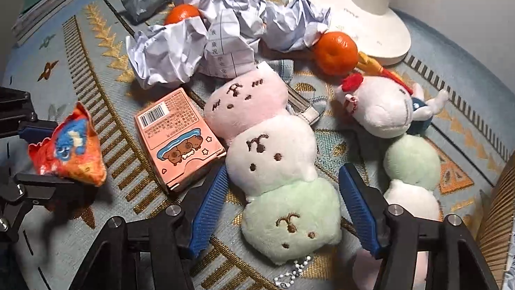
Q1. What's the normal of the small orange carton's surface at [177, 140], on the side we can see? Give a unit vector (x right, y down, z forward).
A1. [0.06, -0.39, -0.92]

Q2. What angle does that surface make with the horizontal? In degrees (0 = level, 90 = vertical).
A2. 1°

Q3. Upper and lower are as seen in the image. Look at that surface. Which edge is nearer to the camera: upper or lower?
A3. The lower edge

